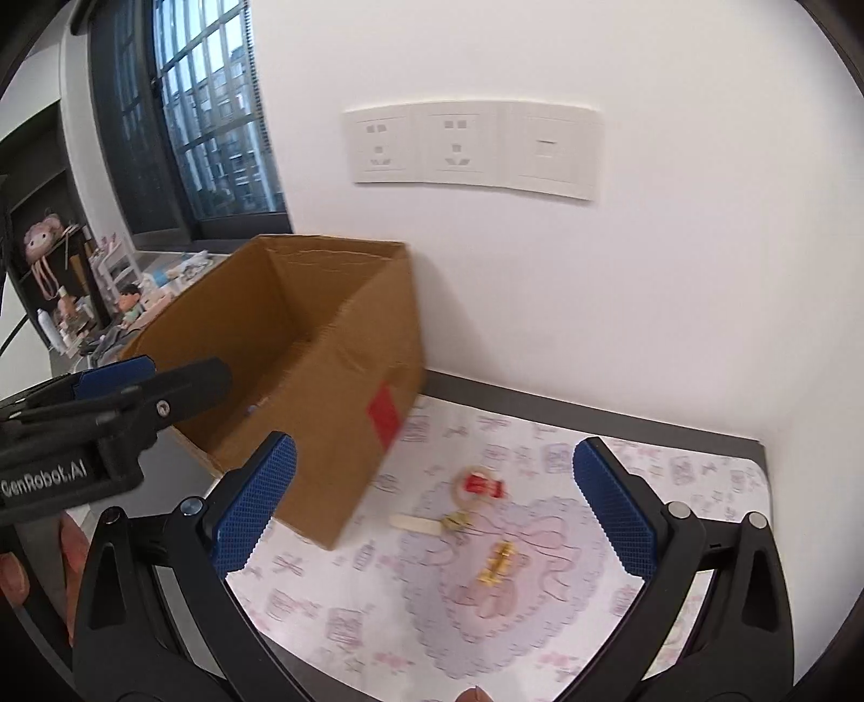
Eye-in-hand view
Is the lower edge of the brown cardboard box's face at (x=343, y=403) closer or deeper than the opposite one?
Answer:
Deeper.
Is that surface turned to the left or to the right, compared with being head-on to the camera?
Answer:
Right.
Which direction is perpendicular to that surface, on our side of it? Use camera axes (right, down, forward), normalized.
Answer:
[0.92, 0.22, -0.33]
